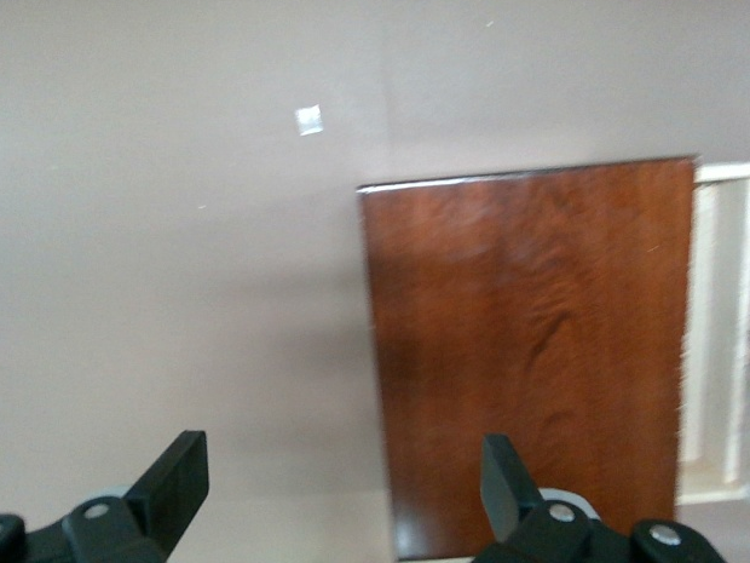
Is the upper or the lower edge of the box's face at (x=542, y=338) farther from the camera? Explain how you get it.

Normal (right, down, forward): x=0.01, y=0.24, z=-0.97
Result: the lower edge

